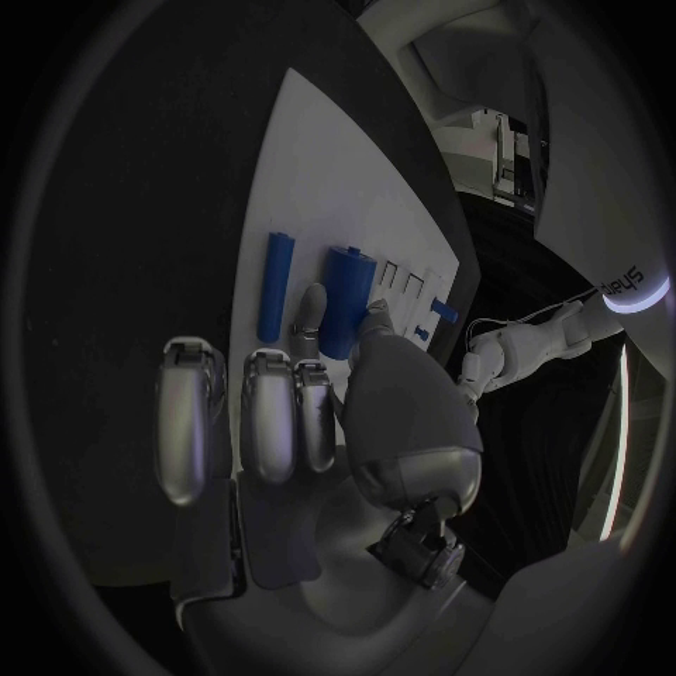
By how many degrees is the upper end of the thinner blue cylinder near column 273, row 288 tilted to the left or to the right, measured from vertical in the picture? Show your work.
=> Ends: upper column 283, row 233; lower column 266, row 344
Result: 9° right
